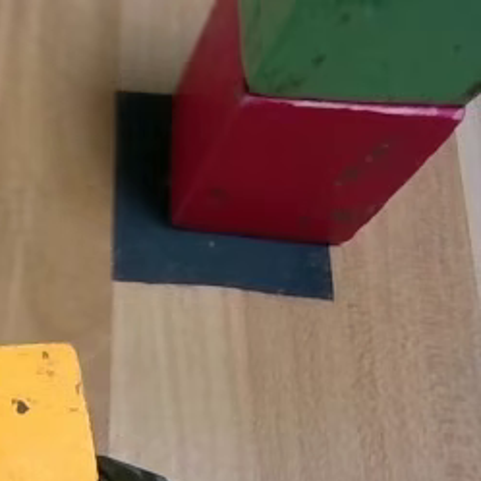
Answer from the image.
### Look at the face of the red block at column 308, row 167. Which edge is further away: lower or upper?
lower

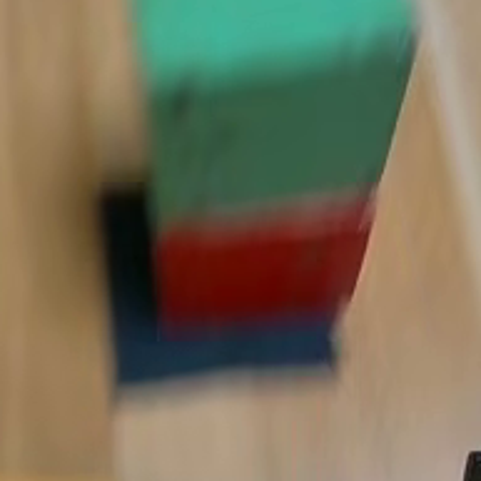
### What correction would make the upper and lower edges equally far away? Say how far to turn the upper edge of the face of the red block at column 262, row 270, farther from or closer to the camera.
turn it 59° farther from the camera

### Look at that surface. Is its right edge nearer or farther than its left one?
farther

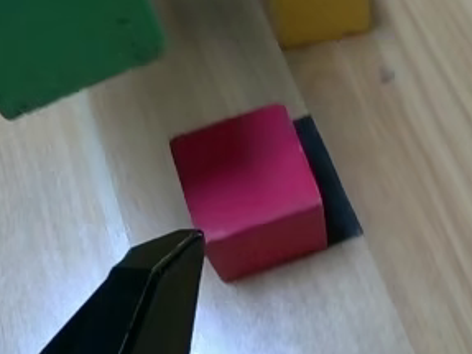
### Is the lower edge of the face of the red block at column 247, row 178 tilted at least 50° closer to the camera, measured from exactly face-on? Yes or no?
no

